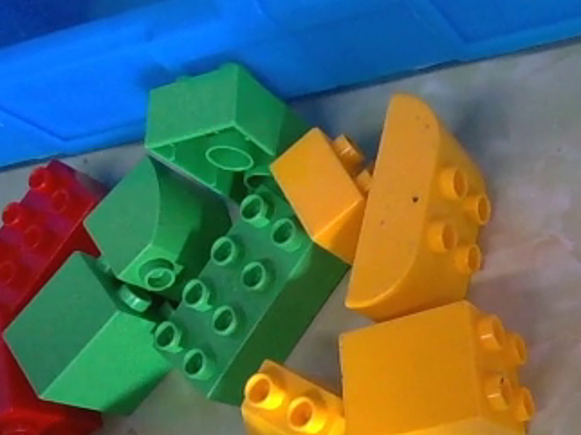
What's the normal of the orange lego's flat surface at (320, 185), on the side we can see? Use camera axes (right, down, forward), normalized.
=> (-0.60, -0.39, -0.71)
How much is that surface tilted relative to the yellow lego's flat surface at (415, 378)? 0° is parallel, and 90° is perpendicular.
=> 0 deg.
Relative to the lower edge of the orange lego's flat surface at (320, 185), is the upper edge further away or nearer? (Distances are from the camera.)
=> Further away.
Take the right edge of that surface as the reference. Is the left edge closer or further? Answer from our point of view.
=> Further.
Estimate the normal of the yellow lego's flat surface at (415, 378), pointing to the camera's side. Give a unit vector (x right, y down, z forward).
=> (-0.59, -0.39, -0.70)
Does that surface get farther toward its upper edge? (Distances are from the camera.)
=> Yes.
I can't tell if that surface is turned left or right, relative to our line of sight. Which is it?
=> Left.
